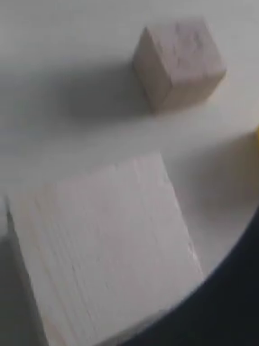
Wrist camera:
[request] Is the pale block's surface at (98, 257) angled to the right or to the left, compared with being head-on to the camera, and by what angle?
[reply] Right by 8°
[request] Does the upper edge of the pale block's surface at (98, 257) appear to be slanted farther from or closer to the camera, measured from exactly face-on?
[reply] Farther
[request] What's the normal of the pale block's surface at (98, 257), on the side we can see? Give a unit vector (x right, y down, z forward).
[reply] (0.19, -0.30, -0.94)
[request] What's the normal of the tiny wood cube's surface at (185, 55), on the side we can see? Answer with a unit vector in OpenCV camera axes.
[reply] (0.18, -0.29, -0.94)
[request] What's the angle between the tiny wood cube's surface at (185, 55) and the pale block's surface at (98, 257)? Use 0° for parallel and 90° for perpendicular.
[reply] 1°
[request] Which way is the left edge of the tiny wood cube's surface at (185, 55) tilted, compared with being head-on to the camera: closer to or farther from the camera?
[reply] Closer
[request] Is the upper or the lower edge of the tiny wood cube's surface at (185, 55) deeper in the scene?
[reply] Upper
